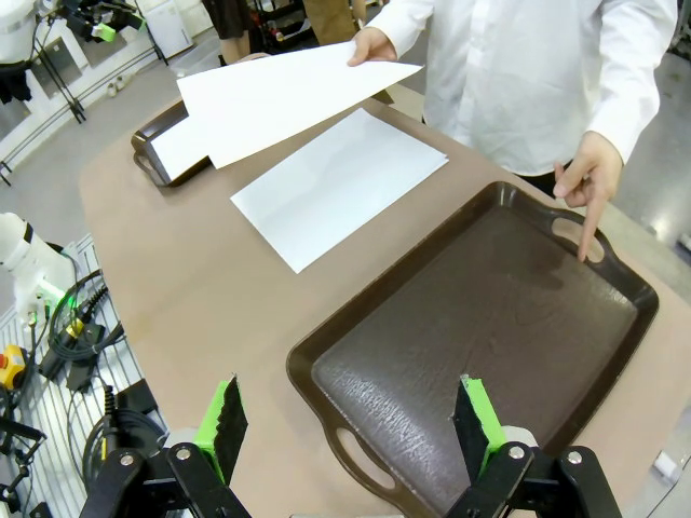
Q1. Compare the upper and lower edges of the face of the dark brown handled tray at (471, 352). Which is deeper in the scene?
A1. upper

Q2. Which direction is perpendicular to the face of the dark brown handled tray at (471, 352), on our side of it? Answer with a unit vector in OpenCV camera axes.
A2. x=-0.18, y=-0.56, z=-0.81

